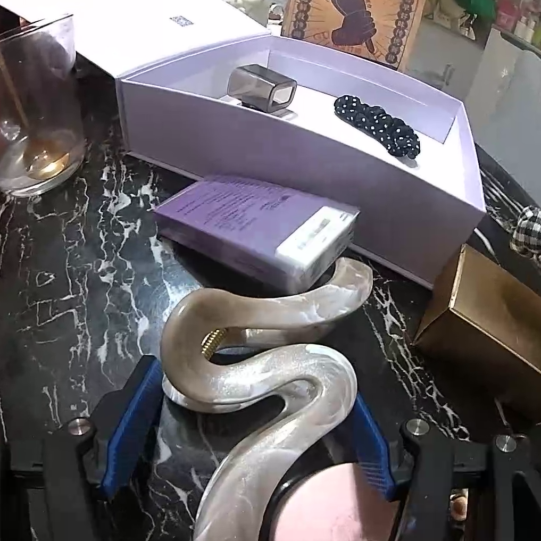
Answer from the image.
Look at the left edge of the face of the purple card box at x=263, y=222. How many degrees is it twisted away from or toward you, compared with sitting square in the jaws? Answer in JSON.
{"direction": "away", "degrees": 7}
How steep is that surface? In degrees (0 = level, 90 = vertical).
15°
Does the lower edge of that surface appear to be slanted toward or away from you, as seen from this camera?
toward
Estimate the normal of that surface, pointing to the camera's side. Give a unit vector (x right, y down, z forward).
(-0.06, -0.74, -0.67)
